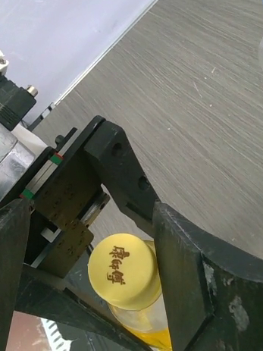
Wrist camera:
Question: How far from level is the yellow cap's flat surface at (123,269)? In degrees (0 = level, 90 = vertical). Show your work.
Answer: Normal (right, down, forward): [-0.28, -0.44, -0.85]
Up: [-0.49, -0.37, -0.79]
Result: 13 deg

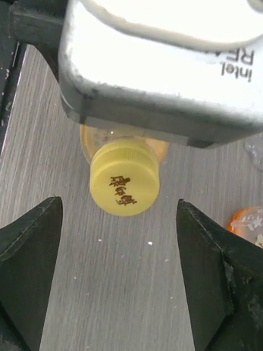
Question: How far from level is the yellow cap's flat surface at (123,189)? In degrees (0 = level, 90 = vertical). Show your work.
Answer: Normal (right, down, forward): [0.01, 0.56, -0.83]
Up: [0.29, -0.13, -0.95]
Result: 45 deg

